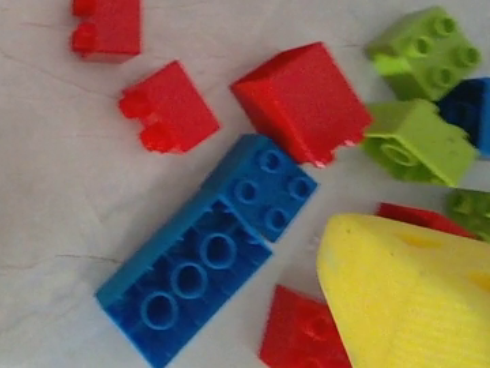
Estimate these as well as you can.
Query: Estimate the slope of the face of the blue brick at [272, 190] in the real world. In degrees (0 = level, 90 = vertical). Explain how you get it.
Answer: Normal (right, down, forward): x=0.41, y=0.02, z=-0.91
Up: x=0.43, y=0.08, z=-0.90
Result: 3 deg
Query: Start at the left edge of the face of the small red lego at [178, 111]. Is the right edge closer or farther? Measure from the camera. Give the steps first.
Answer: Normal (right, down, forward): x=0.41, y=0.07, z=-0.91
Result: Farther
